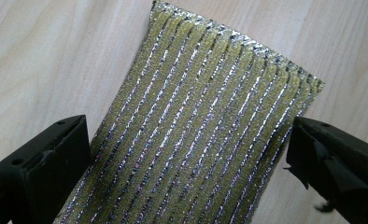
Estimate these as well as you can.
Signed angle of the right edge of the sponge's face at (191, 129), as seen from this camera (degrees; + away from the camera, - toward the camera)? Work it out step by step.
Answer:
Normal (right, down, forward): [0.02, -0.07, -1.00]
Result: 3
